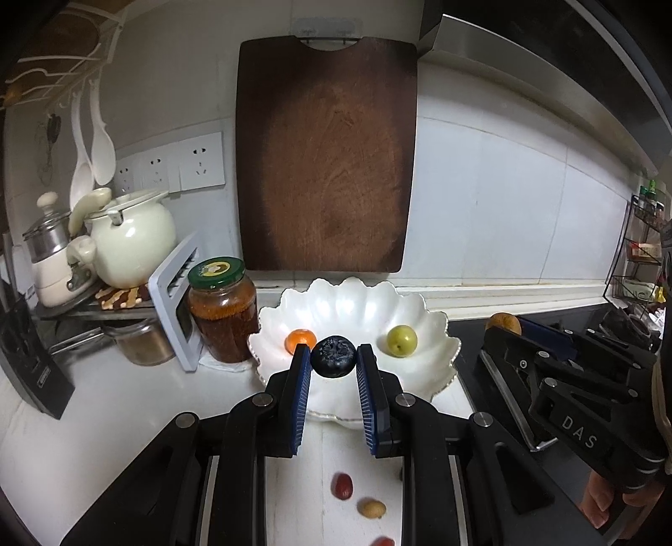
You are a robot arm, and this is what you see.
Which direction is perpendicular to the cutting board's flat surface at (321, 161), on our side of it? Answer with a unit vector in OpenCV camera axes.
x=0.04, y=0.45, z=-0.89
